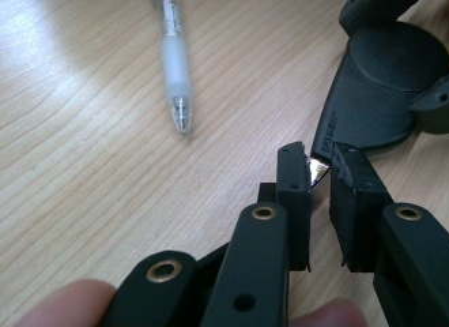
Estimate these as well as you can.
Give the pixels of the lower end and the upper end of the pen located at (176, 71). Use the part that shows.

(184, 134) and (168, 0)

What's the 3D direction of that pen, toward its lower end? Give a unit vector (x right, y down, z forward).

[0.16, 0.87, -0.46]

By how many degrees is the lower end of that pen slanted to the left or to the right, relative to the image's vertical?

7° to the right

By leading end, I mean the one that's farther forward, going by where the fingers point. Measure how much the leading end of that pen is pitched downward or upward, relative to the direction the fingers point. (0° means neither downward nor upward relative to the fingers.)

46° upward

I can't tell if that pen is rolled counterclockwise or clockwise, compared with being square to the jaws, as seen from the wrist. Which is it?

counterclockwise

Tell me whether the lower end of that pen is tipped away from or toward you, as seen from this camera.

toward me

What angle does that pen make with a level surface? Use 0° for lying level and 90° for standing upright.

2°

